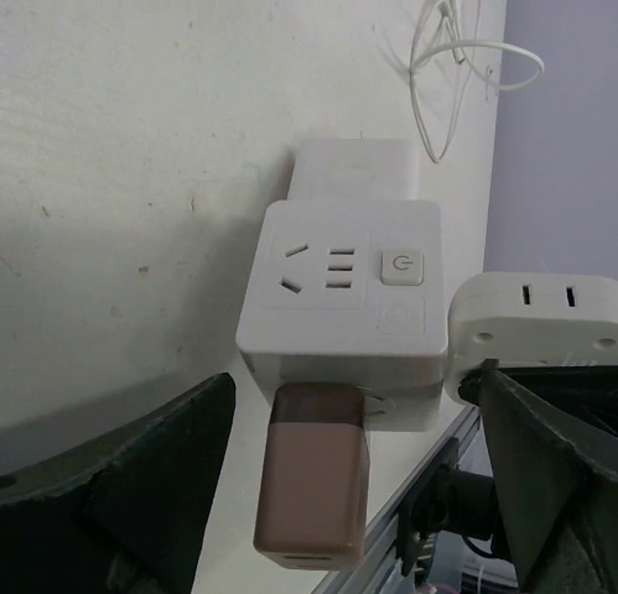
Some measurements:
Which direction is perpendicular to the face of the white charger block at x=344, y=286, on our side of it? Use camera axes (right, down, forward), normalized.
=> (-0.17, -0.59, -0.79)
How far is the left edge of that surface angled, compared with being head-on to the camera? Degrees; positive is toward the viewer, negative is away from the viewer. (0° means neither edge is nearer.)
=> -8
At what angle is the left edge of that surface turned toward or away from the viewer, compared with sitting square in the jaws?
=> Away by 4 degrees.
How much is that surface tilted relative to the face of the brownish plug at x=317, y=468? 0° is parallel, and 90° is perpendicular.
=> 4 degrees.
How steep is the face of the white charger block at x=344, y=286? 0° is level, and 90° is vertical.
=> 79 degrees.
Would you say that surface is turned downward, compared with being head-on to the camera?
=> No.
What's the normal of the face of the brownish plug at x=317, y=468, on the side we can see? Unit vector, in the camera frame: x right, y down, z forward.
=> (-0.13, -0.55, -0.83)
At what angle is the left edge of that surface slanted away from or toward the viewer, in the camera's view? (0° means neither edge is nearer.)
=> Away by 7 degrees.
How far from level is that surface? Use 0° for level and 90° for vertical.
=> 76 degrees.
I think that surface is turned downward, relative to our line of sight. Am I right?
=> No.
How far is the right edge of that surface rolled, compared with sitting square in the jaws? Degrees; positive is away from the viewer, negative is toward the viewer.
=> -1
